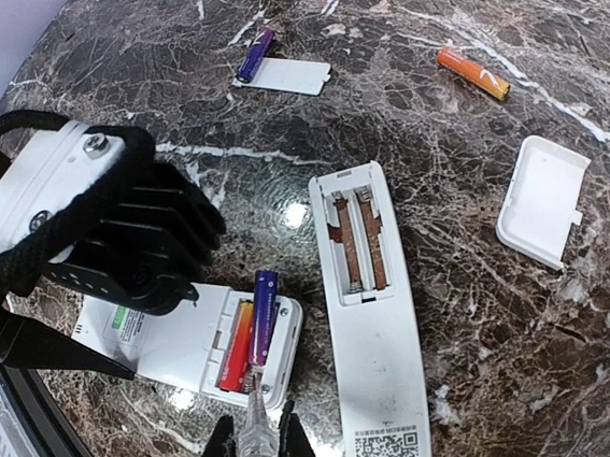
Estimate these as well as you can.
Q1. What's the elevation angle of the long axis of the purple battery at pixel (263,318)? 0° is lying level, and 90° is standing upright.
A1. 2 degrees

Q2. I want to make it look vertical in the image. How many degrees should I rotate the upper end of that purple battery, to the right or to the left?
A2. turn it 7 degrees left

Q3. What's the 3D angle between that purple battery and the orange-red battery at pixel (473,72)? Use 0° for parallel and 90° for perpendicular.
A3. 48 degrees

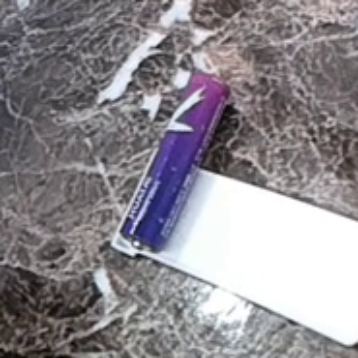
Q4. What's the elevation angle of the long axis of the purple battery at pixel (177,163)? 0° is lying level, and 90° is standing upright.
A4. 3 degrees

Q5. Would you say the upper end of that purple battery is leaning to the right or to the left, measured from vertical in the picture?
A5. right

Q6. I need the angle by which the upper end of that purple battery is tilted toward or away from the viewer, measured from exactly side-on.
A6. 14 degrees away

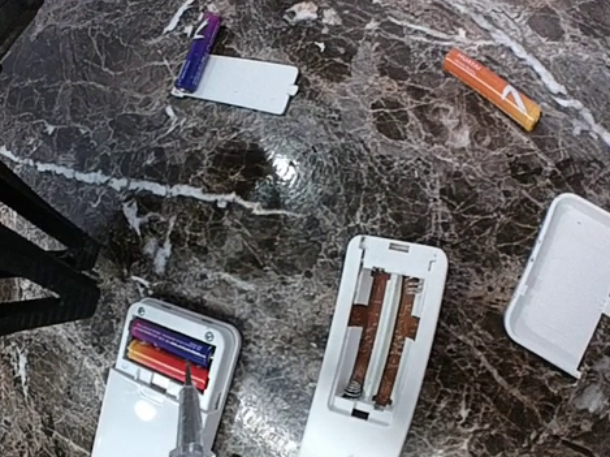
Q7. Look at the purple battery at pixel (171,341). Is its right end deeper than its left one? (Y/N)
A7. N

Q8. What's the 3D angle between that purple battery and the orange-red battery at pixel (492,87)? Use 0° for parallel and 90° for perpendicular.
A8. 30 degrees

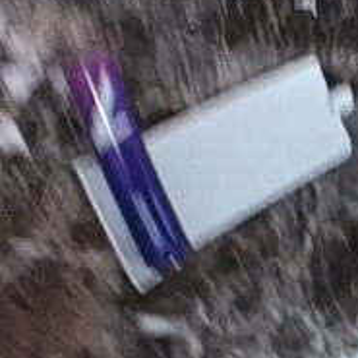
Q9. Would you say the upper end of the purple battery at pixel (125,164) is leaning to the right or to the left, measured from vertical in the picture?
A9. left

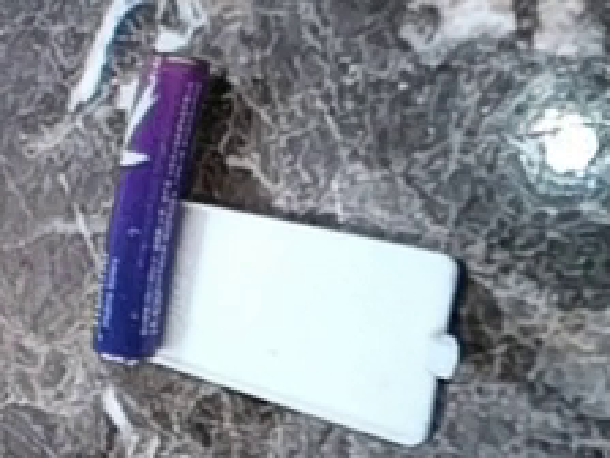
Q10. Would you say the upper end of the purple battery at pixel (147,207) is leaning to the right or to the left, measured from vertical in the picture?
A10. right

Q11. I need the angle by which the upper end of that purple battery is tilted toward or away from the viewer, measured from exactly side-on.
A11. 4 degrees toward

